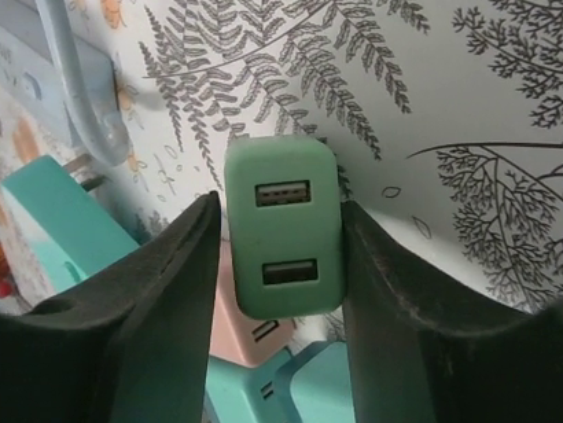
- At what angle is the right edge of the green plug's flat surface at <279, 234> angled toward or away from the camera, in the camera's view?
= 1° away
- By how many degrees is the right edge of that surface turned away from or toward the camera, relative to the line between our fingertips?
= 2° away
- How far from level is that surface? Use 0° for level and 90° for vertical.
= 52°
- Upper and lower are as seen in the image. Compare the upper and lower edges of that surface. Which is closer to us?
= upper
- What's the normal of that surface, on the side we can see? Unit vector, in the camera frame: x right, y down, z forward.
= (0.02, 0.26, -0.97)
